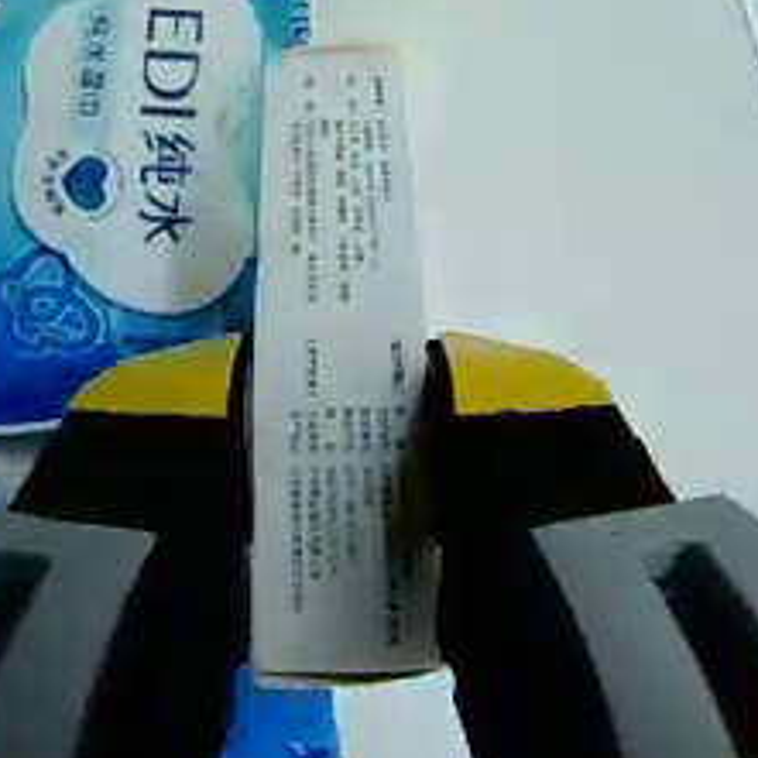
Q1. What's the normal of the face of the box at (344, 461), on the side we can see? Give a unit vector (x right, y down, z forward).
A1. [0.06, -0.15, -0.99]

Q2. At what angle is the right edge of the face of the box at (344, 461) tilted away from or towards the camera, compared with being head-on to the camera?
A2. 1° away from the camera

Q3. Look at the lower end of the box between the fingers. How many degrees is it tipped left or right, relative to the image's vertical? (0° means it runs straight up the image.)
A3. 1° right

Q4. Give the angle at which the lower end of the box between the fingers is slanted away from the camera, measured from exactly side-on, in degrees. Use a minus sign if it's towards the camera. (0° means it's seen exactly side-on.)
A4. -10

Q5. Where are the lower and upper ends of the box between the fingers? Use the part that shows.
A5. (346, 681) and (332, 49)

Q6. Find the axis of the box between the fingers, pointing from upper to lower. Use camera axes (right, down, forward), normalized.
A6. [0.04, 0.99, -0.13]

